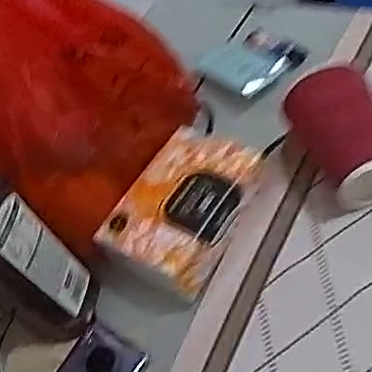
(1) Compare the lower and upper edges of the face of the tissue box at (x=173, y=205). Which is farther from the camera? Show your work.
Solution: Normal (right, down, forward): (-0.32, -0.57, -0.75)
Result: Upper
